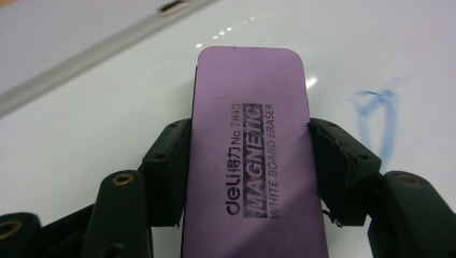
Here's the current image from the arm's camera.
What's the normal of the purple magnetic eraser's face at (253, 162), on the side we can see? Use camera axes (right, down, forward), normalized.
(0.02, -0.38, -0.92)
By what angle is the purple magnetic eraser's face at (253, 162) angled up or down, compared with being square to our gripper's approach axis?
up by 40 degrees
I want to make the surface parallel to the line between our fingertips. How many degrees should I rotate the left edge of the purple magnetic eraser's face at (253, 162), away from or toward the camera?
turn it away from the camera by 1 degree
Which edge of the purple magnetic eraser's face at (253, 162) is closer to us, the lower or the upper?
lower
